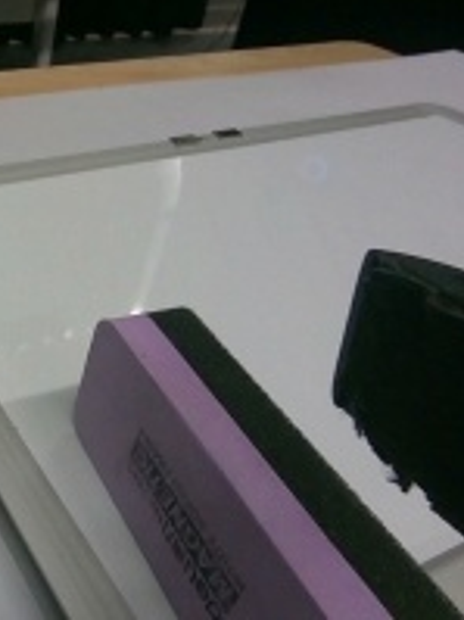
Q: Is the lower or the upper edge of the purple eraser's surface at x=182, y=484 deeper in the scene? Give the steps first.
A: Normal (right, down, forward): x=-0.78, y=0.12, z=-0.62
Result: the lower edge
